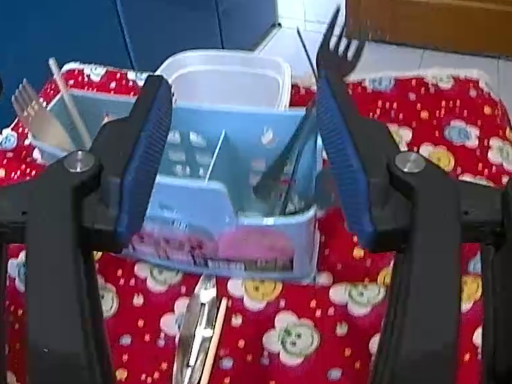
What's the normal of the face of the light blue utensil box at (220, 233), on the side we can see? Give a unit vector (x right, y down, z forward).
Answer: [-0.10, 0.81, -0.58]
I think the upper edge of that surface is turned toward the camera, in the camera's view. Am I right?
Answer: yes
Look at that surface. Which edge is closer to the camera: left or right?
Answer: the right edge
